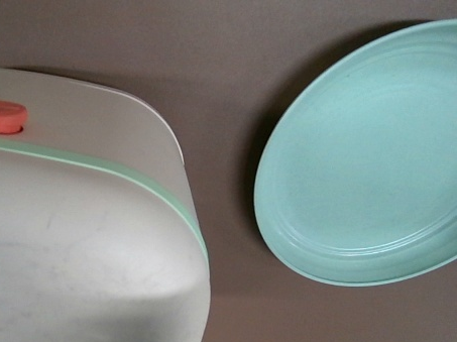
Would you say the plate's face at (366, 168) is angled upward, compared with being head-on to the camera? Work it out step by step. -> Normal (right, down, forward): (0.20, 0.40, -0.89)
Result: Nope.
